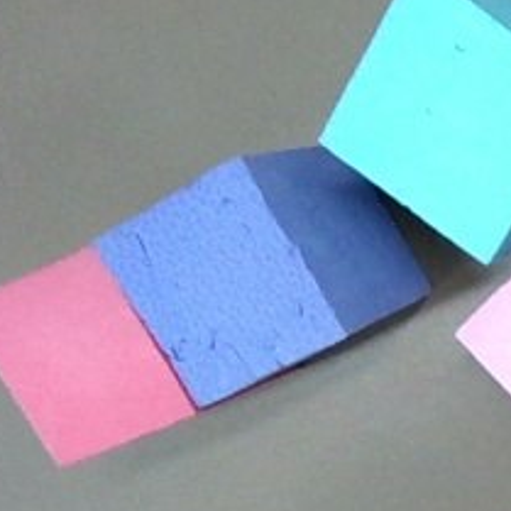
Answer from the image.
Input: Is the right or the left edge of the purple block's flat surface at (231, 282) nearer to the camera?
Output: Right
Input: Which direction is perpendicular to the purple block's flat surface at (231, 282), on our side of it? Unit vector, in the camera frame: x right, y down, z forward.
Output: x=-0.58, y=0.19, z=-0.80
